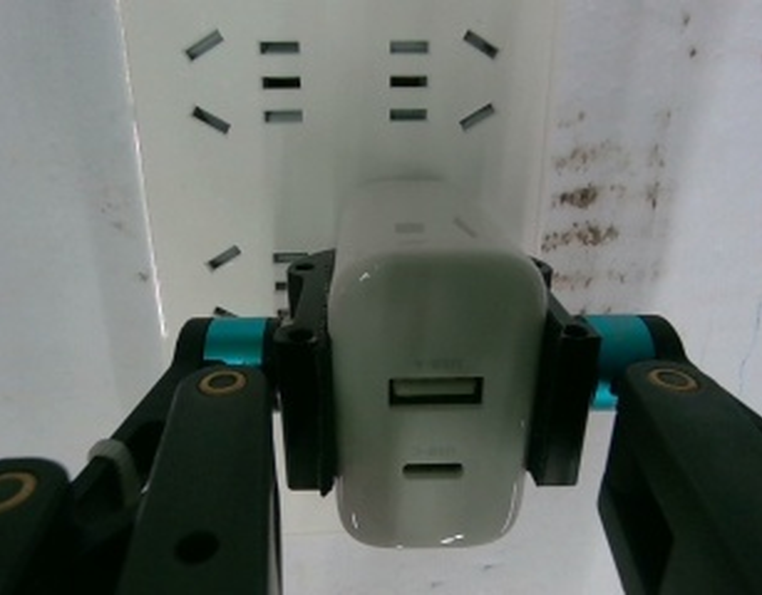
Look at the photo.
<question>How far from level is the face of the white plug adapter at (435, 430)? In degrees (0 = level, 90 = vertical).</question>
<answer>3°.</answer>
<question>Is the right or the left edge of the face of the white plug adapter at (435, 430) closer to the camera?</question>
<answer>The left edge.</answer>
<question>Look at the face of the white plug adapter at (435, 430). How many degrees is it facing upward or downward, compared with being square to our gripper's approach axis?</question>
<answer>Downward by 3°.</answer>
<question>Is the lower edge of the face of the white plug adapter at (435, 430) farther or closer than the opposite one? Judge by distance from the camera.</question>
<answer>Farther.</answer>
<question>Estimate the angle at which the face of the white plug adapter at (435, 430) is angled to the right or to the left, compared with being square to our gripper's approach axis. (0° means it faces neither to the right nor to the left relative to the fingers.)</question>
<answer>To the right by 2°.</answer>
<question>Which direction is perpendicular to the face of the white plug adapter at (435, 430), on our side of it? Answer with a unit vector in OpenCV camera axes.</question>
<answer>(0.07, 0.35, -0.93)</answer>
